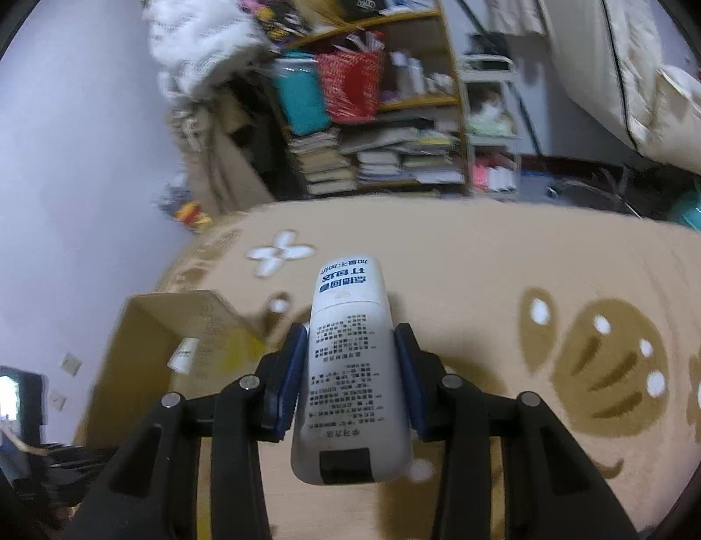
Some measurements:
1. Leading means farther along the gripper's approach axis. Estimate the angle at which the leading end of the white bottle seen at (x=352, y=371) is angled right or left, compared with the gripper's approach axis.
0 degrees
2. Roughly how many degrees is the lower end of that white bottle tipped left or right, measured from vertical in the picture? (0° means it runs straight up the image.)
0 degrees
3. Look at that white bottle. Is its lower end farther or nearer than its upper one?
nearer
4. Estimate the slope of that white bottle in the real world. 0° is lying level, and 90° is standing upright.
7 degrees
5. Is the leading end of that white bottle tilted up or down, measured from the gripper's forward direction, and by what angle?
24 degrees up
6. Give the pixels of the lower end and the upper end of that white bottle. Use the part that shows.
(x=353, y=485) and (x=351, y=255)
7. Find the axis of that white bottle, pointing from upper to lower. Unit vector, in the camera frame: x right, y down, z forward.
(0.00, 0.65, -0.76)
